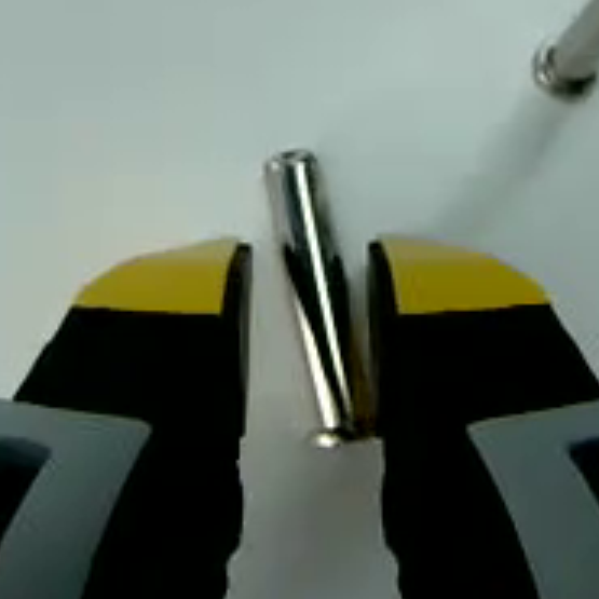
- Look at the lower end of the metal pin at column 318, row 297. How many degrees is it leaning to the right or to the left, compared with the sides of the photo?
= Right by 13°.
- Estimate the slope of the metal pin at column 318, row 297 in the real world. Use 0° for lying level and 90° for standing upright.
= 0°.
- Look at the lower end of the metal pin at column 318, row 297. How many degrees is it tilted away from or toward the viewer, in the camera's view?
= Toward by 6°.
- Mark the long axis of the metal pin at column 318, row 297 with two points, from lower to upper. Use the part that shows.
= column 352, row 441 and column 286, row 151
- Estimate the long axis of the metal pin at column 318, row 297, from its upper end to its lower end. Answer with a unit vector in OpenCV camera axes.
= (0.20, 0.97, -0.10)
